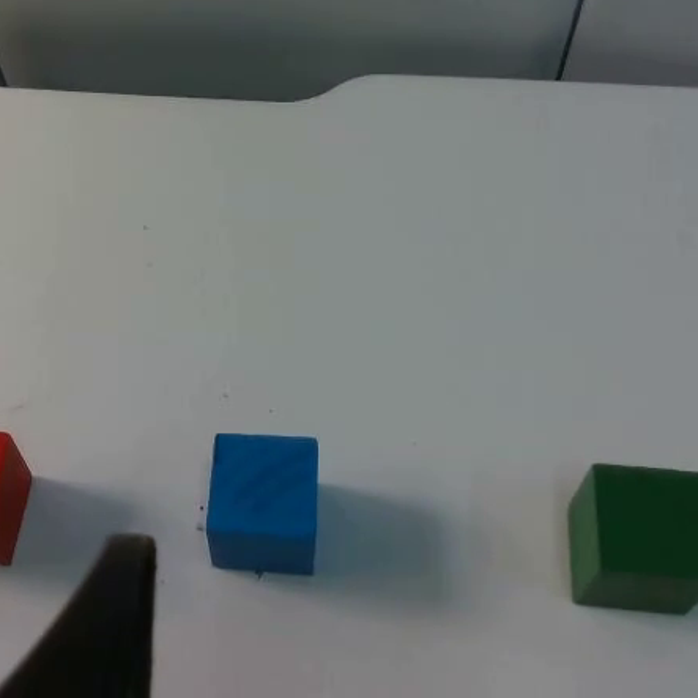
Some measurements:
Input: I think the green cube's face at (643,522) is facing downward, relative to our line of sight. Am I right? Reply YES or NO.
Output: NO
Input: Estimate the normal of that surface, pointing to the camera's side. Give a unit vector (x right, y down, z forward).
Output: x=0.01, y=-0.51, z=-0.86
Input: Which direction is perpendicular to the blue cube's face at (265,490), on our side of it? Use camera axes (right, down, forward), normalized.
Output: x=0.05, y=-0.54, z=-0.84
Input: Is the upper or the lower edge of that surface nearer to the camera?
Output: lower
